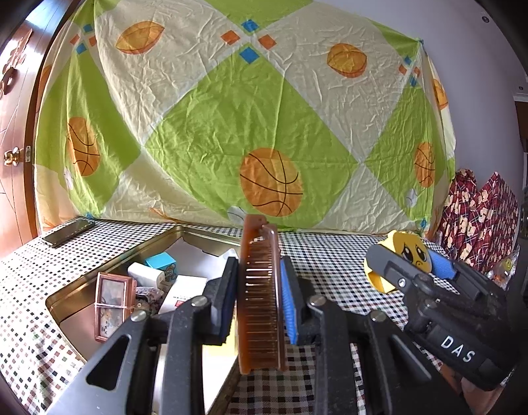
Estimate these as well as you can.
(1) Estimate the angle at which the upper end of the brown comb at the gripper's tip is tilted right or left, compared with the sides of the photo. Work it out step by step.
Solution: Ends: upper column 260, row 214; lower column 258, row 374
Result: 1° right
